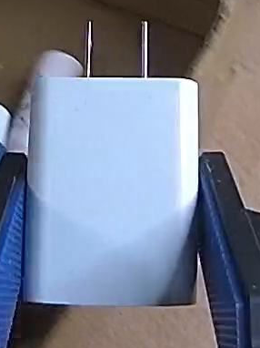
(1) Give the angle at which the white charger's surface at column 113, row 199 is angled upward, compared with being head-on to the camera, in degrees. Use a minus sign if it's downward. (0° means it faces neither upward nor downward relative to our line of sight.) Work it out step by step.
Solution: Normal (right, down, forward): (0.01, -0.05, -1.00)
Result: 0
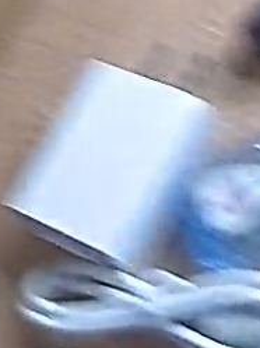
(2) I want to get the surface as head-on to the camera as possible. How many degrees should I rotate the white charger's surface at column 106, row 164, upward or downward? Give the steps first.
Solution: Normal (right, down, forward): (-0.28, -0.41, -0.87)
Result: turn it down by 26°
